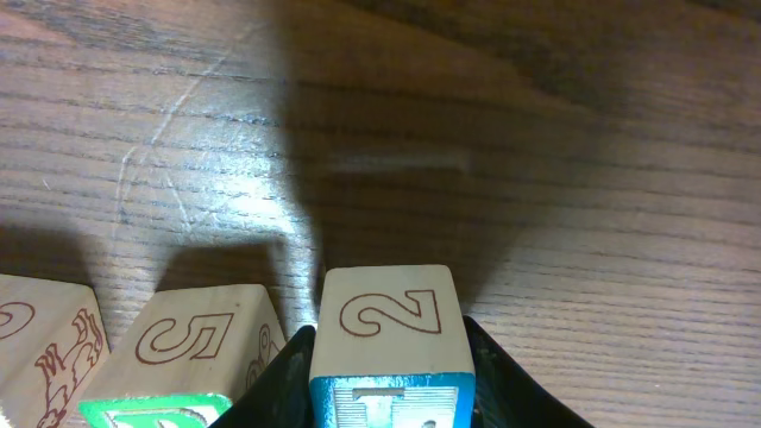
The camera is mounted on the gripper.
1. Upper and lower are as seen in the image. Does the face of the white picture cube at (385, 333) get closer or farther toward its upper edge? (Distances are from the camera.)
farther
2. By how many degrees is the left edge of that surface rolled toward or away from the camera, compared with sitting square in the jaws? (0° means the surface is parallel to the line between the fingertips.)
away from the camera by 3 deg
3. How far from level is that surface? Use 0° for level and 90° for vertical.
87 deg
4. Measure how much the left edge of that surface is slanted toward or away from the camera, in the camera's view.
away from the camera by 2 deg
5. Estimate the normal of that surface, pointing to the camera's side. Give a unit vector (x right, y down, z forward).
x=-0.04, y=-0.83, z=-0.55
